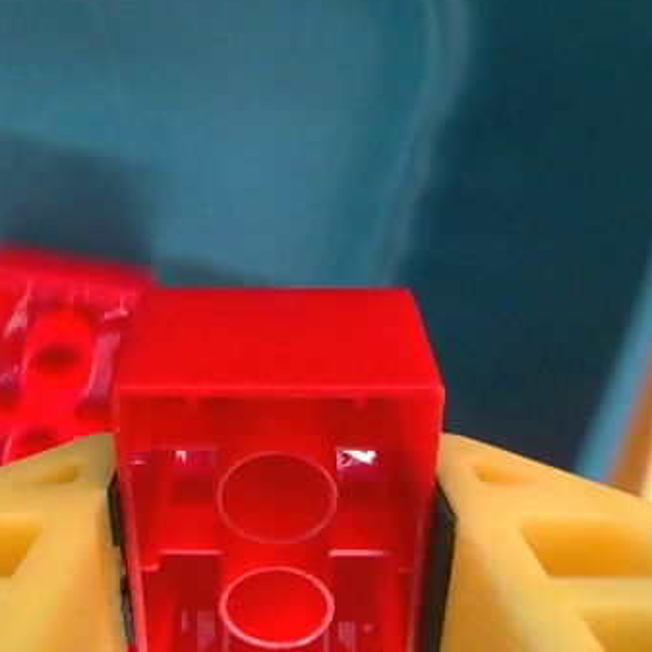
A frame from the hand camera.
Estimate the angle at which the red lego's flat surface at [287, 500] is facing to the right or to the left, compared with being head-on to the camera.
To the right by 1°

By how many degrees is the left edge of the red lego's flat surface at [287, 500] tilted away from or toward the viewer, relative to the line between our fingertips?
0°

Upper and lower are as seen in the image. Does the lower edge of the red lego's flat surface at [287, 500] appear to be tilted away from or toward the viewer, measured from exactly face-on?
Away from the viewer

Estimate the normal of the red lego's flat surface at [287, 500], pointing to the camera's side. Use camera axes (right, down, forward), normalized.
x=0.06, y=0.42, z=-0.90

